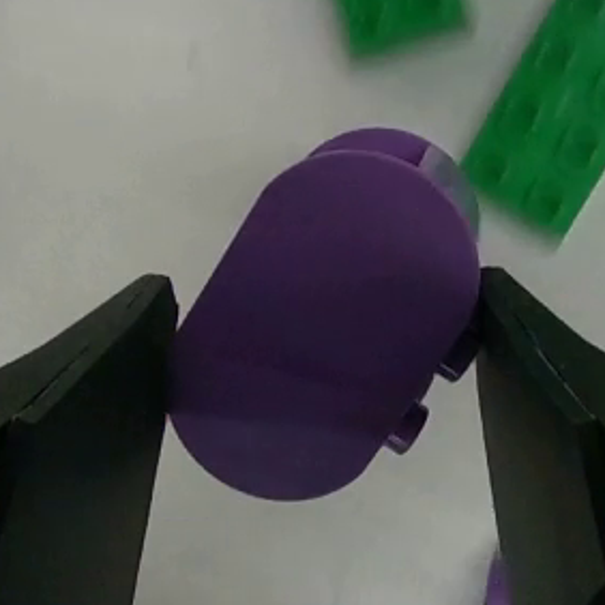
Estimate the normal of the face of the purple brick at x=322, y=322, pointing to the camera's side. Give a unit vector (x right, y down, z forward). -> x=-0.27, y=0.25, z=-0.93
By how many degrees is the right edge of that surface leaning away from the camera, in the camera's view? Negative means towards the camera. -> -15
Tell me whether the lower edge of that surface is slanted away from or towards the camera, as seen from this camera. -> Away
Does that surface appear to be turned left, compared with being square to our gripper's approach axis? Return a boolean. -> True
